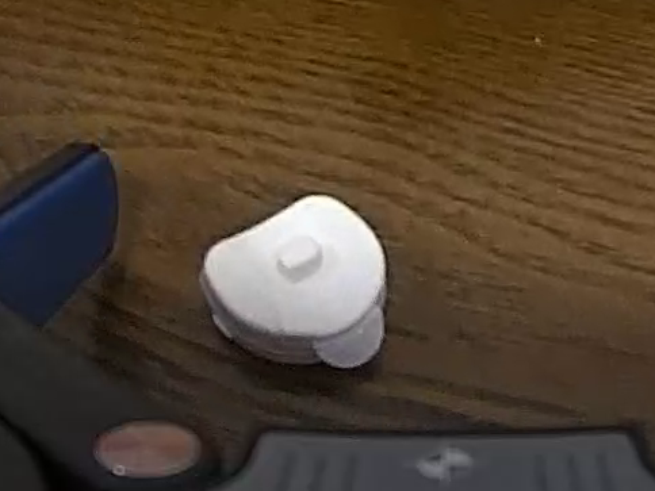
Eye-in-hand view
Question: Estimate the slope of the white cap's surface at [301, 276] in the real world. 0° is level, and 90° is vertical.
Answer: 5°.

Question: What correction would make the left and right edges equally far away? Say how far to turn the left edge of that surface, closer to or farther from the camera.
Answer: Turn it closer to the camera by 4°.

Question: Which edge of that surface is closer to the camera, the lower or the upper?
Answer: The lower edge.

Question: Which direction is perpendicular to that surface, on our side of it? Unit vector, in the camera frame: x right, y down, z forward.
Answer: [-0.04, -0.51, -0.86]

